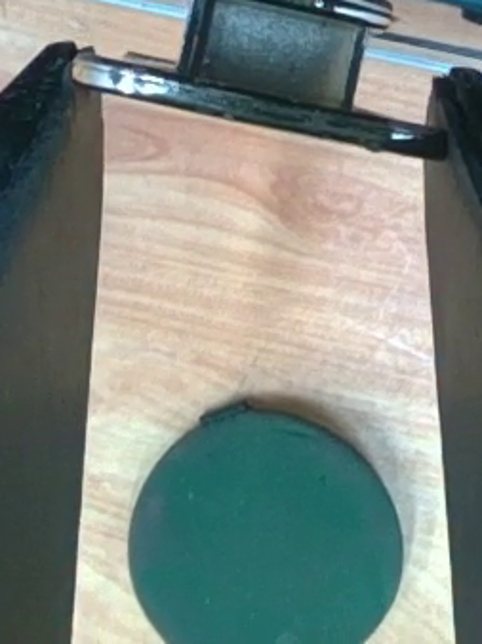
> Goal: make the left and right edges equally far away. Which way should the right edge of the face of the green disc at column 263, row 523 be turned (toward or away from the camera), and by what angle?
turn it toward the camera by 1°
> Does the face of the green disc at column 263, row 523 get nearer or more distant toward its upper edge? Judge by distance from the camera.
nearer
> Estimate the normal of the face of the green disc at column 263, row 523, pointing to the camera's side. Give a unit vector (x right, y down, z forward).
(0.01, 0.19, -0.98)
